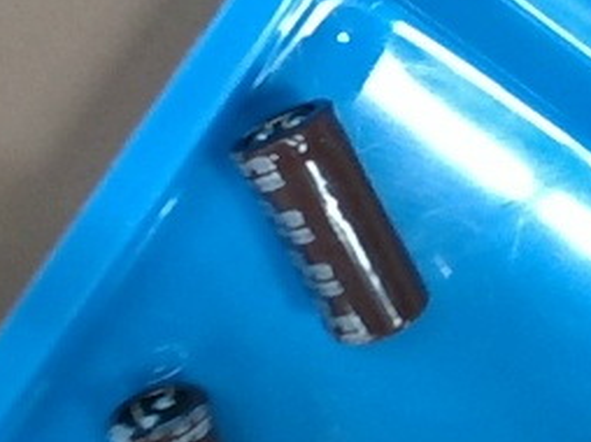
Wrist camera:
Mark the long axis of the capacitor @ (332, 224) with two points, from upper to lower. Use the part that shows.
(273, 118) and (394, 334)
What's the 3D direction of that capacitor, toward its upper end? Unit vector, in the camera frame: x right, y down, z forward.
(-0.47, -0.85, -0.25)
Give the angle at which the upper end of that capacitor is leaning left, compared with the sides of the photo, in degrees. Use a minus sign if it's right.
29
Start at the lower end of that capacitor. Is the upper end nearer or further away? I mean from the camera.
Nearer.
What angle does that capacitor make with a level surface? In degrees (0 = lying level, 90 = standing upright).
3 deg.
